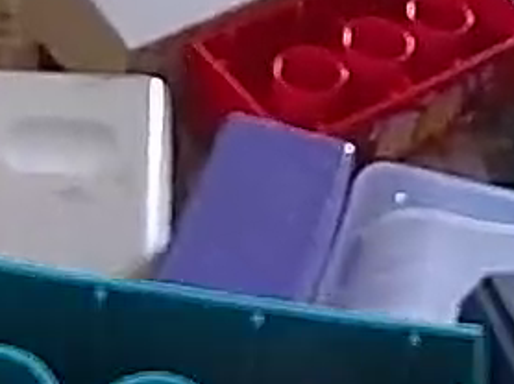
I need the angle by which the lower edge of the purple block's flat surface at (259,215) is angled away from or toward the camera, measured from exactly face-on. 39° toward
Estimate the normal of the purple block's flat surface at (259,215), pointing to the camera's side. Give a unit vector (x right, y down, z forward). [0.16, -0.63, -0.76]
